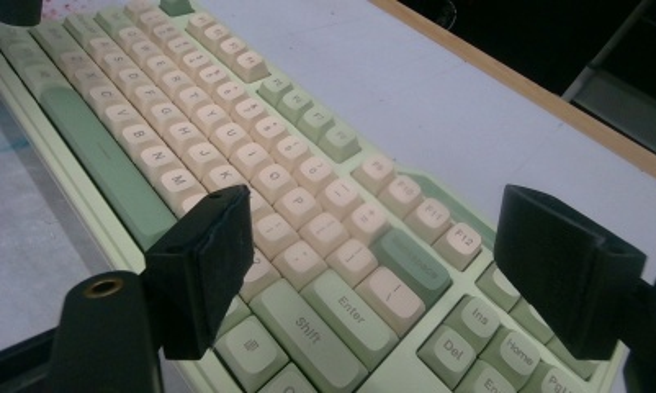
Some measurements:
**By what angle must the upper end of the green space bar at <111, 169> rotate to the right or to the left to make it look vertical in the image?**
turn it to the right by 37°

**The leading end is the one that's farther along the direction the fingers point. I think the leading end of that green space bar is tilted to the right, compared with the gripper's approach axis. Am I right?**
no

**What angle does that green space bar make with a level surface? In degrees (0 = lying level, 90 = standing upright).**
0°

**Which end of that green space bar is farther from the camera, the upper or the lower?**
the upper end

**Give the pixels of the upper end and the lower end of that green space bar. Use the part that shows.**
<49, 88> and <162, 238>

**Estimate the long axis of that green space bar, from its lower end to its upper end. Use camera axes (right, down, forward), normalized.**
x=-0.67, y=-0.63, z=0.38

